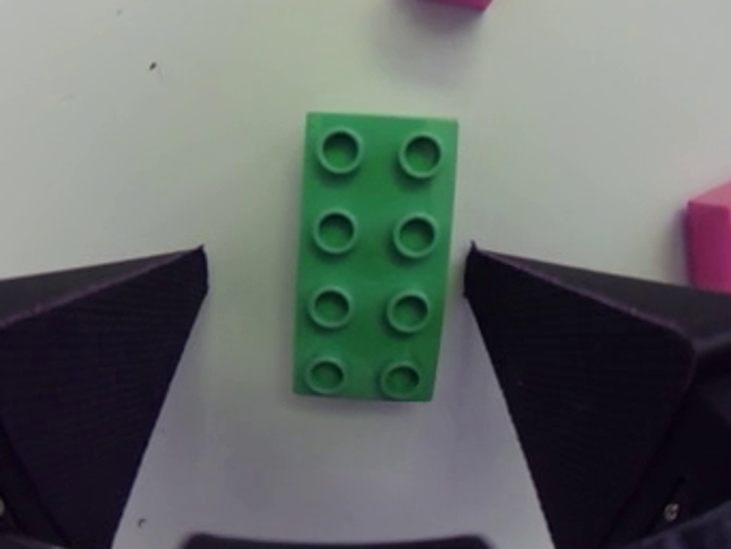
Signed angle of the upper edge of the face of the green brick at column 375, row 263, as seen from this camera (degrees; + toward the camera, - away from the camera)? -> 12
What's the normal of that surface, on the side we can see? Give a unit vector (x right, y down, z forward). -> (-0.01, 0.23, -0.97)
